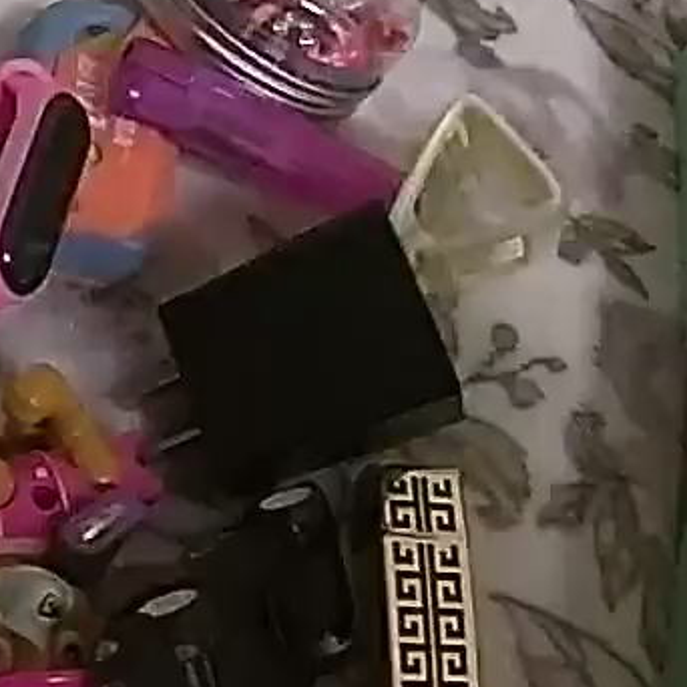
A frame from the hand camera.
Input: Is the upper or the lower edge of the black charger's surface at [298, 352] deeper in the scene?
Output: upper
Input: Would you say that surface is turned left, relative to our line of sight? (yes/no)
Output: yes
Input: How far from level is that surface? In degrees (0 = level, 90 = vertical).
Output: 33°
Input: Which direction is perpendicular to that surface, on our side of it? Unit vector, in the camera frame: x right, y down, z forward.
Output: [-0.17, -0.24, -0.96]
